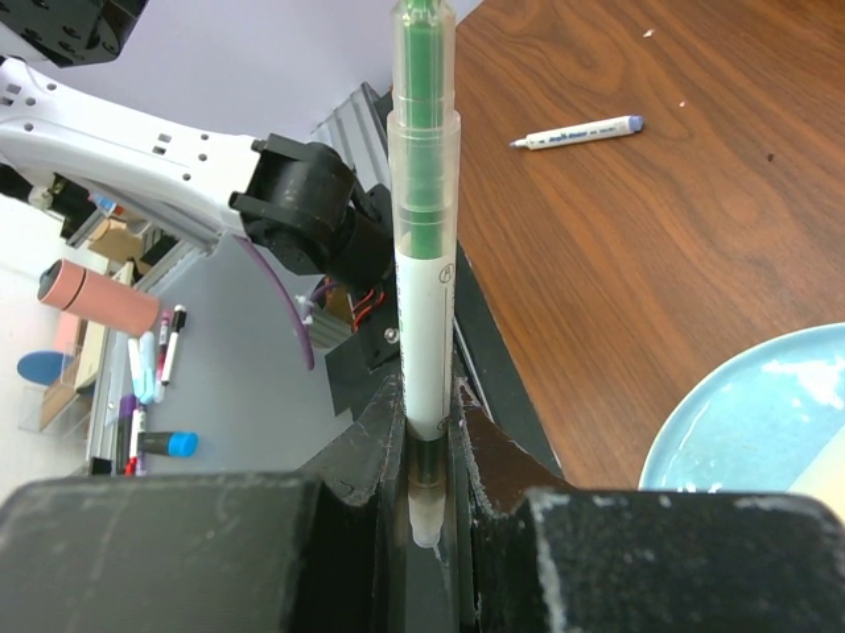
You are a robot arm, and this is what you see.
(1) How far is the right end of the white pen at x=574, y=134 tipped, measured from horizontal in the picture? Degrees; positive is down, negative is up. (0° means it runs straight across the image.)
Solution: -10
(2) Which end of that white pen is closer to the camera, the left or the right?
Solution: The right end.
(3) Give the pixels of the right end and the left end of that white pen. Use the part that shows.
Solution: x=643, y=122 and x=510, y=146
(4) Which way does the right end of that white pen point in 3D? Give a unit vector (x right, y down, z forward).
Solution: x=0.73, y=0.06, z=-0.68
